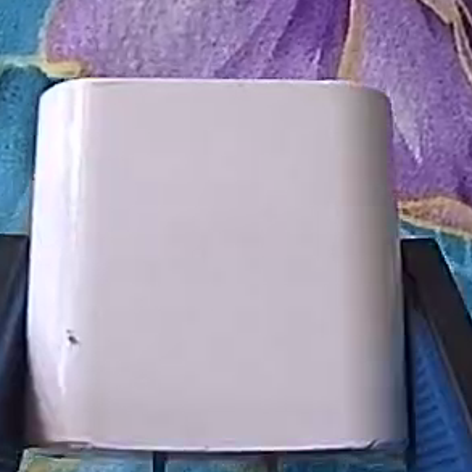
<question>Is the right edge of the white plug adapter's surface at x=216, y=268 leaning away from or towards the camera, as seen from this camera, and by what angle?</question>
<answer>Away from the camera by 1°.</answer>
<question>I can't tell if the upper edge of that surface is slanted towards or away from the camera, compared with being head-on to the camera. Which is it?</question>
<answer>Away from the camera.</answer>
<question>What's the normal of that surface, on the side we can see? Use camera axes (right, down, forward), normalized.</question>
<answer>x=0.04, y=-0.26, z=-0.97</answer>
